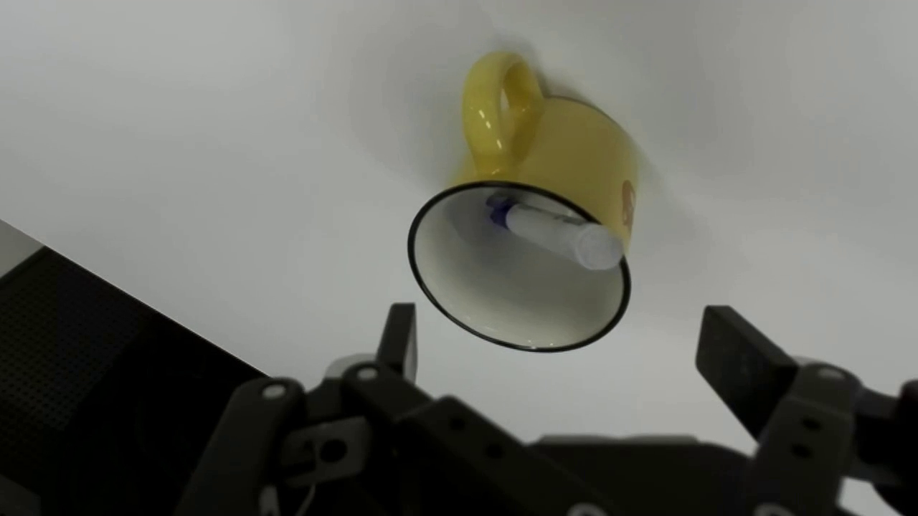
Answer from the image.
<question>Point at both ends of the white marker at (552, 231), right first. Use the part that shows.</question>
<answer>(621, 259) and (485, 205)</answer>
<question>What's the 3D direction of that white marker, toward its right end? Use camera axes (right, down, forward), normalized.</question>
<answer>(0.19, 0.19, -0.96)</answer>
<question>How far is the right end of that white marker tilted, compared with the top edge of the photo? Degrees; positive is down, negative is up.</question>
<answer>22</answer>
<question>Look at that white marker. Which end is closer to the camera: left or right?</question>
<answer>The right end</answer>
